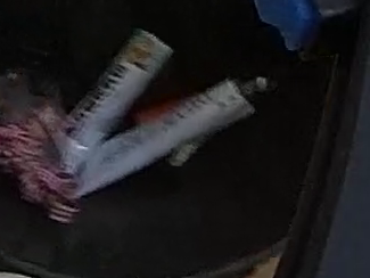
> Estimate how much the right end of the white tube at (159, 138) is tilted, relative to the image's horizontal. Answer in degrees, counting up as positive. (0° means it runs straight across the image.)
28
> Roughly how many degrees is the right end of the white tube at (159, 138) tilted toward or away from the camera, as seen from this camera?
Toward the camera by 11 deg.
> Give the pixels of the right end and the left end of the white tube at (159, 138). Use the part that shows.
(244, 90) and (70, 181)
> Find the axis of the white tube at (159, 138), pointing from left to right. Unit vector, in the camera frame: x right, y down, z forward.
x=0.85, y=-0.50, z=-0.16
